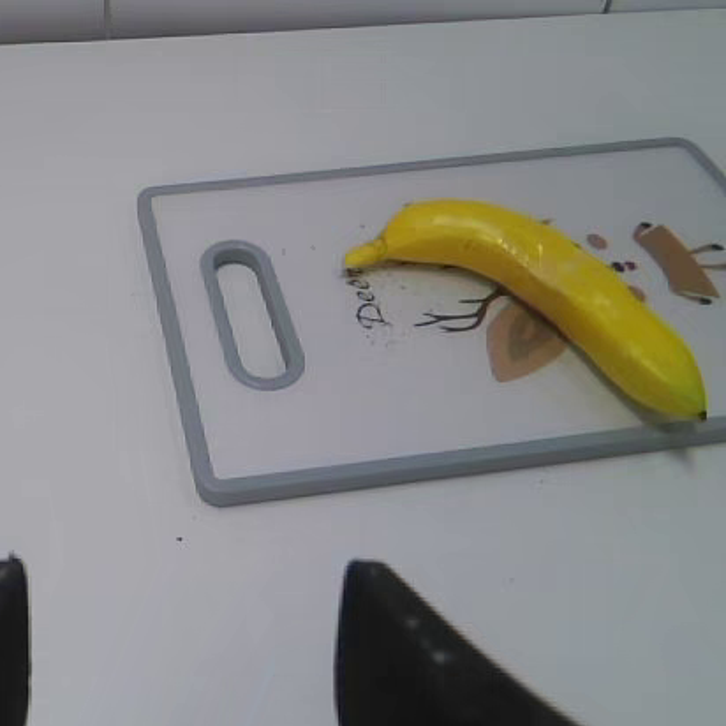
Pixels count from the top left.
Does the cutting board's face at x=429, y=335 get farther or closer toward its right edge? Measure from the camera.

Farther.

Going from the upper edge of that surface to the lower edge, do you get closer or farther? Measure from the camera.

Closer.

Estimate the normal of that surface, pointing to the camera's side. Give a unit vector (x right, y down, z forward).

[0.18, -0.66, -0.73]

